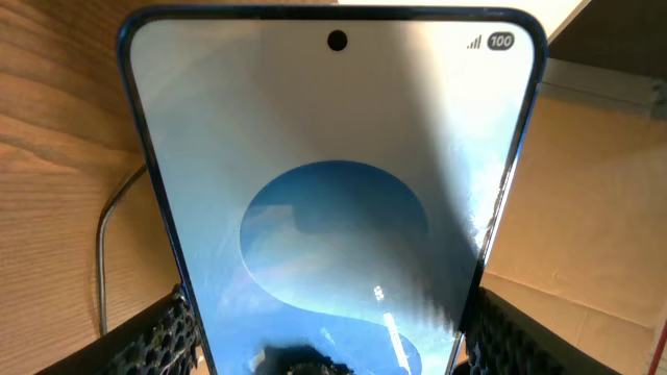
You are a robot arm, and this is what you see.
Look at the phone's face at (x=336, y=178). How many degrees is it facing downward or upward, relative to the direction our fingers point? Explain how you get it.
Normal (right, down, forward): x=-0.01, y=0.45, z=-0.89
Fingers: x=0.01, y=-0.44, z=0.90
Result: downward by 1°

